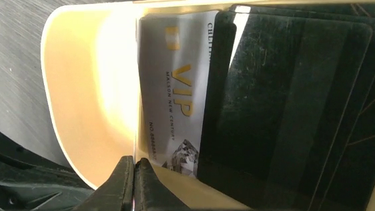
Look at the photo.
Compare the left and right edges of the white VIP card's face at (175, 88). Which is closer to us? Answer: right
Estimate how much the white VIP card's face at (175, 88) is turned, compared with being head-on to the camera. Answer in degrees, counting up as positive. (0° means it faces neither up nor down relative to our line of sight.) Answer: -18
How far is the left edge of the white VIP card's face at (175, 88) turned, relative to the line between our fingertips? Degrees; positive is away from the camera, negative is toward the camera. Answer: 41
